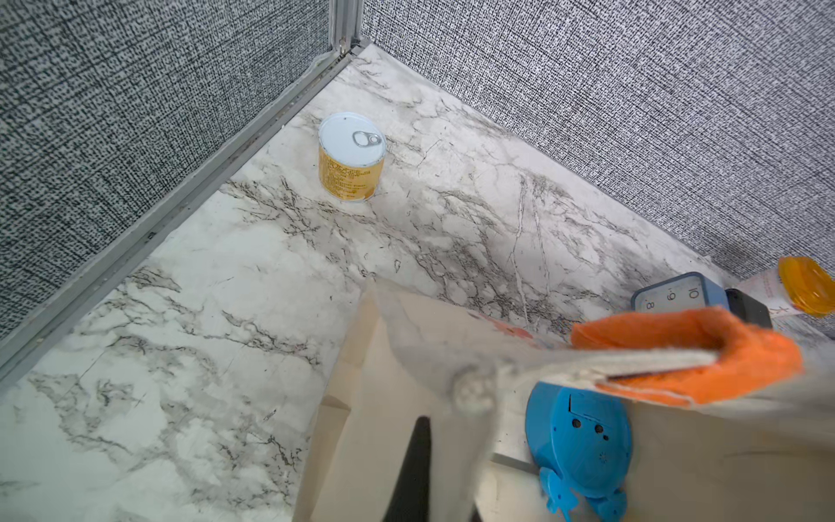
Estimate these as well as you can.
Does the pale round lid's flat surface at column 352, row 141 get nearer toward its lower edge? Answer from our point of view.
Yes
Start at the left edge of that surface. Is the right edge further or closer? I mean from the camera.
Further
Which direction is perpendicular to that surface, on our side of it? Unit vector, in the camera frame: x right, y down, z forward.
x=0.28, y=-0.44, z=-0.85
